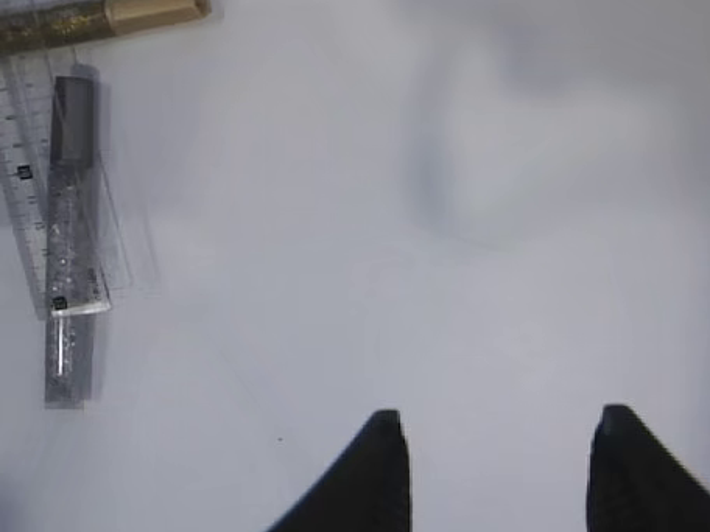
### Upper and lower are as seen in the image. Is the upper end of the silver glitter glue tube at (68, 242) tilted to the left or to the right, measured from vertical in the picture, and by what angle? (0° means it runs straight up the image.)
1 degree right

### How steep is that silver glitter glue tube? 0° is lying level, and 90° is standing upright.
0 degrees

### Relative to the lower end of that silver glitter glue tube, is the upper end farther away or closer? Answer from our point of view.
closer

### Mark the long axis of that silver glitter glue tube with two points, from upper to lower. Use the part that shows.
(70, 76) and (67, 407)

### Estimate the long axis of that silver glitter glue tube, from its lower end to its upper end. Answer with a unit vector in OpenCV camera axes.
[0.08, -0.98, -0.21]

